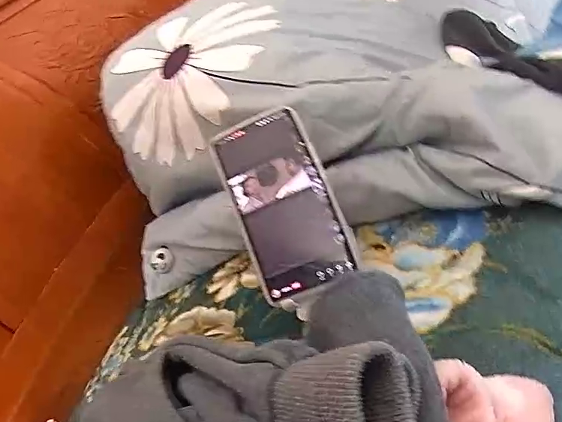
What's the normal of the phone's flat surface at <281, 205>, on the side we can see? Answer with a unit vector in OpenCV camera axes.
(-0.38, -0.23, -0.89)
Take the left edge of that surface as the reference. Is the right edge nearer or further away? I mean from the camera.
Nearer
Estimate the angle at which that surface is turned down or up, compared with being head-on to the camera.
15 deg up
